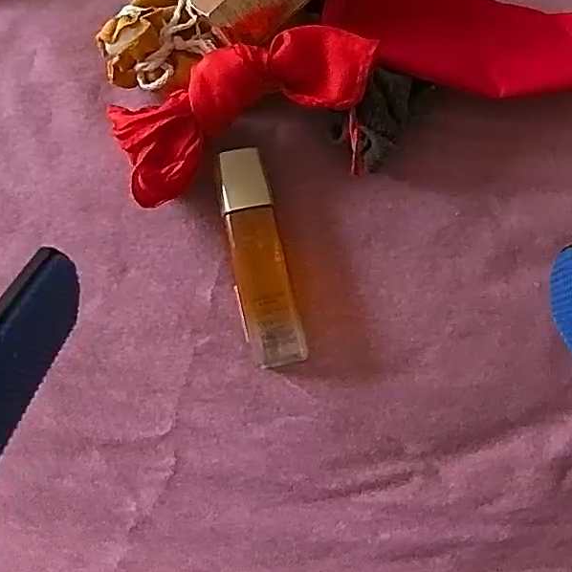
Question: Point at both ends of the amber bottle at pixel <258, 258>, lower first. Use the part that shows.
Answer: <283, 367> and <235, 149>

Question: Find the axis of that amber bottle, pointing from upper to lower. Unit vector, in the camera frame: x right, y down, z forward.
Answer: (0.22, 0.97, -0.06)

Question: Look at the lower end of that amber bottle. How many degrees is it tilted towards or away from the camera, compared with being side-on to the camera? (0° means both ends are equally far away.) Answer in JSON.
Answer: {"direction": "towards", "degrees": 7}

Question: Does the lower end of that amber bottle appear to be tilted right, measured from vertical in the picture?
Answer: yes

